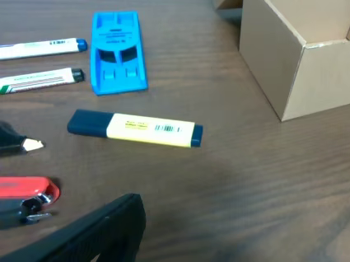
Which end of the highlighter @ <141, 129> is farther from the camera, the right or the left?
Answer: the left end
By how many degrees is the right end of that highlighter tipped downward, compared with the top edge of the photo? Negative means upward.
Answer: 7
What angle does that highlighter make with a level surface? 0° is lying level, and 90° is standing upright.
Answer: 2 degrees
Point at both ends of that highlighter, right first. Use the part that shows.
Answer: <202, 136> and <68, 120>
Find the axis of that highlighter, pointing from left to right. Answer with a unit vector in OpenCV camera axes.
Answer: (0.97, 0.13, -0.18)
